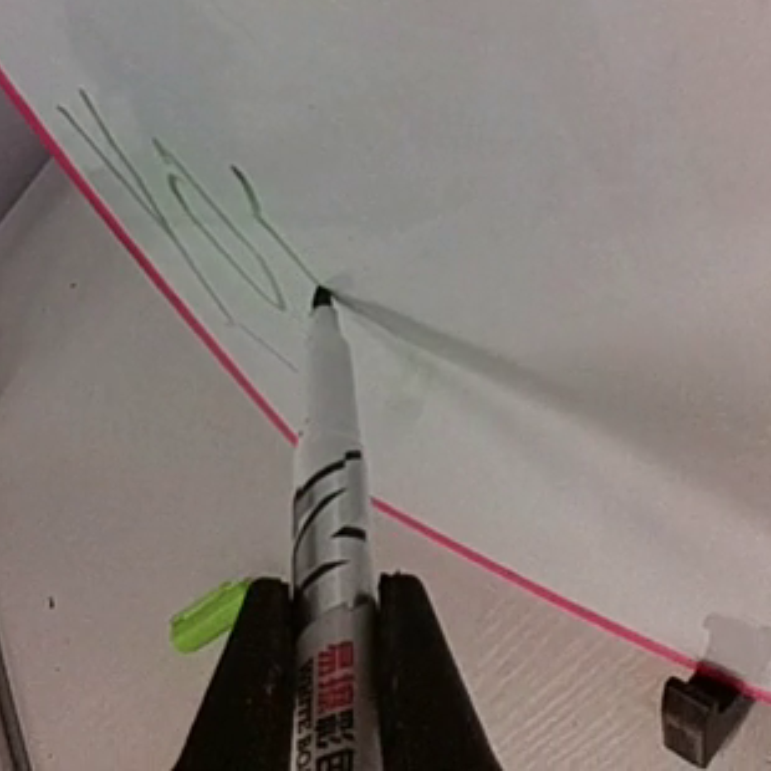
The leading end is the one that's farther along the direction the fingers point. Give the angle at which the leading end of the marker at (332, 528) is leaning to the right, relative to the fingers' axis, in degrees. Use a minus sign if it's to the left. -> -1
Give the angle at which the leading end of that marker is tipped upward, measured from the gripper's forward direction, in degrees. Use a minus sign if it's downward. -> -2
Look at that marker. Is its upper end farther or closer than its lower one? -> farther
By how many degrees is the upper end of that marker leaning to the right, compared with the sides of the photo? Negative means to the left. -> -1
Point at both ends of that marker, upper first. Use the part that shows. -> (328, 287) and (337, 770)
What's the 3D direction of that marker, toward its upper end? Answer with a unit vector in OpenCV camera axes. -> [-0.07, -0.62, 0.78]
